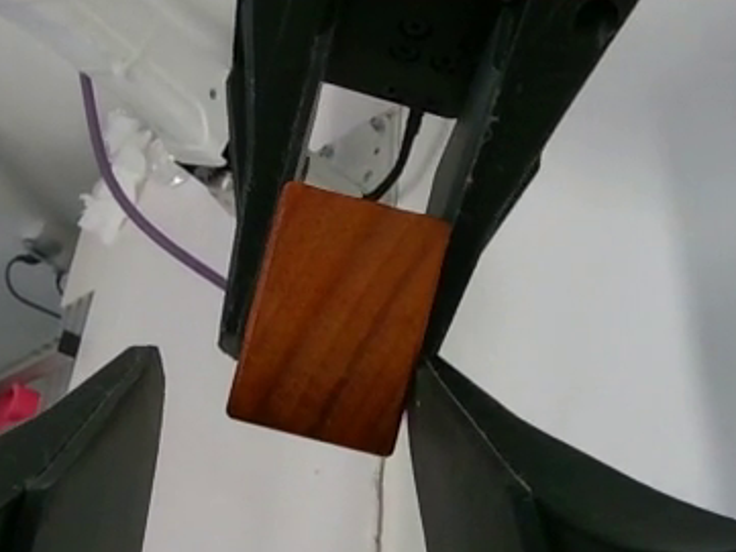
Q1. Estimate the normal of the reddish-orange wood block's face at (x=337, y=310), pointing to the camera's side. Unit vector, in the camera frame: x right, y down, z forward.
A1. [0.10, -0.05, -0.99]

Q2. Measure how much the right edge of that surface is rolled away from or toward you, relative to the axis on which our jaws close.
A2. 0°.

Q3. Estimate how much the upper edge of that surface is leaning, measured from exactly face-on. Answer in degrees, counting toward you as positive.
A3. 0

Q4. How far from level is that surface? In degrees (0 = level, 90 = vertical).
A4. 56°.

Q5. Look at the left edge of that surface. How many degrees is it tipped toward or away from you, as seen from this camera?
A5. Toward by 4°.

